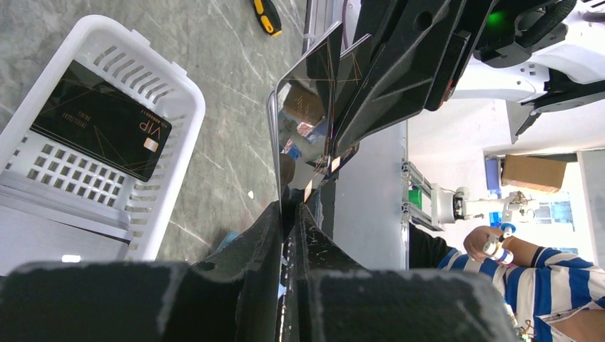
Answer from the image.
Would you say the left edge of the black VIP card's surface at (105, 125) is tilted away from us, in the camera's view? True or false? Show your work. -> Normal (right, down, forward): [0.83, -0.09, -0.55]
Result: false
